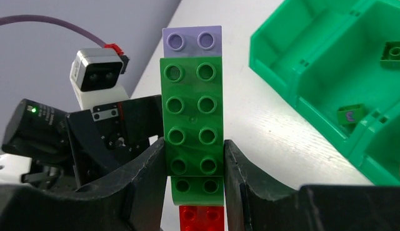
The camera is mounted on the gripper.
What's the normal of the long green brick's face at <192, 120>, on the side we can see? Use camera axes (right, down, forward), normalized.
x=-0.04, y=0.25, z=-0.97
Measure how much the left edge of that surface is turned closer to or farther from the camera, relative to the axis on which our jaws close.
0°
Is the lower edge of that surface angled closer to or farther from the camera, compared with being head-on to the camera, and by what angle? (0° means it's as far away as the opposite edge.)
16° farther
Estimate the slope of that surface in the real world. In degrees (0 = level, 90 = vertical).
53°
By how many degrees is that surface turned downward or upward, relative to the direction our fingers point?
36° up
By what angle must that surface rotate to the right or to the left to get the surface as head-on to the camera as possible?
Turn it 4° right
